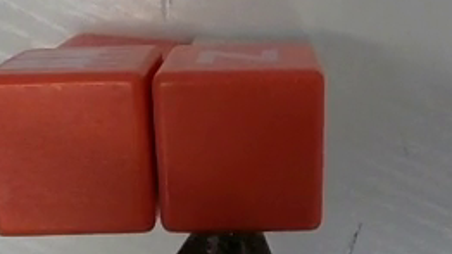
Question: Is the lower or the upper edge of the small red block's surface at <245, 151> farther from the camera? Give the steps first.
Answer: Normal (right, down, forward): x=-0.01, y=0.24, z=-0.97
Result: lower

